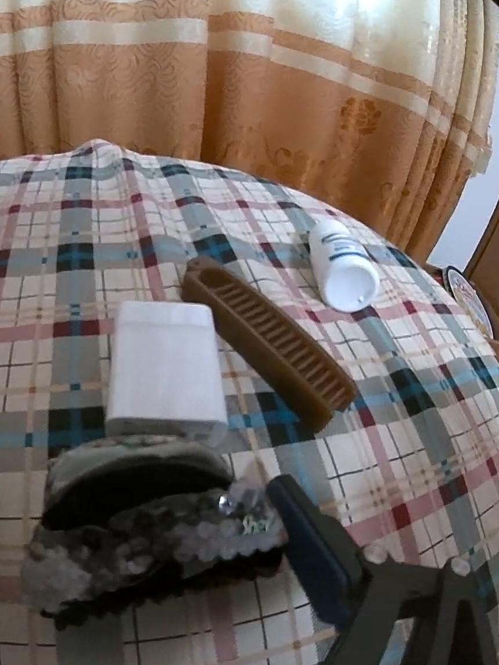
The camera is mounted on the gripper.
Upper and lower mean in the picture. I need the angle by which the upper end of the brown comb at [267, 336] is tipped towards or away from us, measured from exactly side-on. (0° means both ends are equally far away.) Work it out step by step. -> Ends: upper [190, 260]; lower [338, 416]
Axis, lower to upper (right, down, forward): x=-0.65, y=-0.67, z=0.37
Result: 21 degrees away
